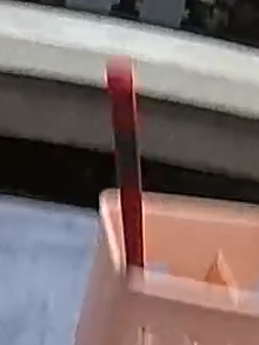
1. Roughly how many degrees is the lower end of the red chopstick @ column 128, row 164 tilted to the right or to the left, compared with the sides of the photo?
5° right.
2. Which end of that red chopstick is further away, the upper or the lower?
Lower.
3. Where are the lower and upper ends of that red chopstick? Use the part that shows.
column 135, row 269 and column 117, row 60
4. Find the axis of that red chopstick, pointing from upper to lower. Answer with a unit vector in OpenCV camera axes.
(0.05, 0.67, 0.74)
